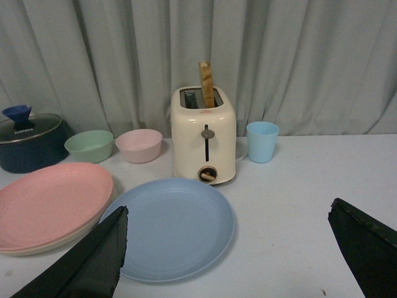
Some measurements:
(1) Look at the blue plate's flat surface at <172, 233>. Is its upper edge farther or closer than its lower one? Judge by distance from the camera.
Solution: Farther
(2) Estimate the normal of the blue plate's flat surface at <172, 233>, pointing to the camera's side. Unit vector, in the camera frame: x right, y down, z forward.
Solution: [-0.02, -0.86, -0.51]
